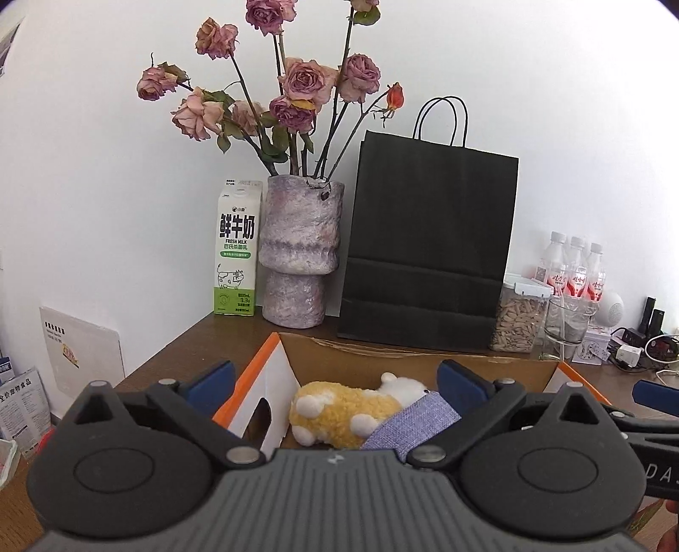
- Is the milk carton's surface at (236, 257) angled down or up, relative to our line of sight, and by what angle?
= 9° down
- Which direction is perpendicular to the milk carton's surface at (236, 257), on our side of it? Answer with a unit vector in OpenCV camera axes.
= x=0.17, y=0.21, z=-0.96
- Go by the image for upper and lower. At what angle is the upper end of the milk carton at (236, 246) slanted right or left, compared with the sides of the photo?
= 3° right
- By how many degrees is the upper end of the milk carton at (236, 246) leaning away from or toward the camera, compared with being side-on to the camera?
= 7° toward the camera
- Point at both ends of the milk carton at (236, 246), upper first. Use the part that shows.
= (241, 179) and (234, 314)
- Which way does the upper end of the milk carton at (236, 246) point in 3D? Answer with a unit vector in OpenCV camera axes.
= x=0.10, y=-0.98, z=-0.19
